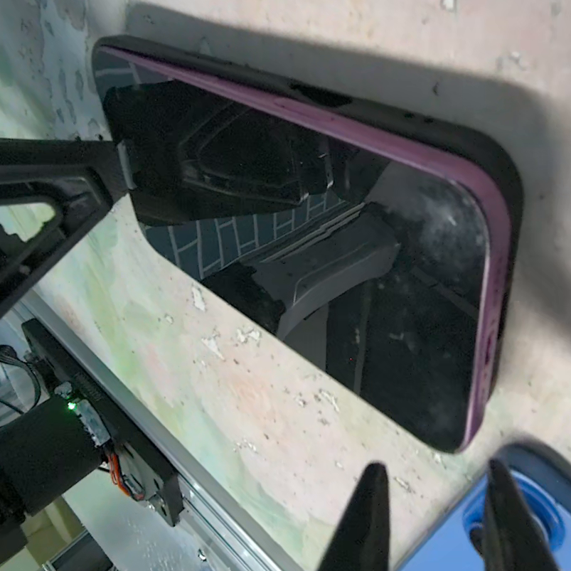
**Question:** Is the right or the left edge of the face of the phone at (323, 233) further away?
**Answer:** Left.

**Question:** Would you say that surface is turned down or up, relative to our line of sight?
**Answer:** Down.

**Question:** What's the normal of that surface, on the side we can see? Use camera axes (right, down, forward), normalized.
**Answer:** x=-0.73, y=0.47, z=-0.50

